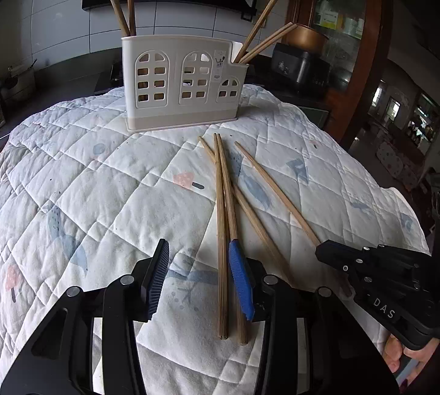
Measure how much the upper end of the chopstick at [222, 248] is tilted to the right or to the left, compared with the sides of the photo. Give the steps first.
Ends: upper [217, 155]; lower [223, 339]
Result: Left by 2 degrees
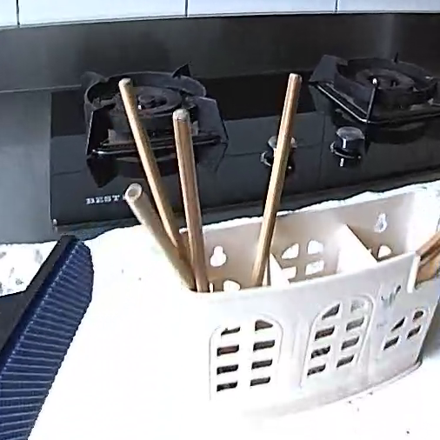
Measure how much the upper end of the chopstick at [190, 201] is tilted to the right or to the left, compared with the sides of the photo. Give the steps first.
Ends: upper [181, 108]; lower [201, 292]
Result: Left by 6 degrees
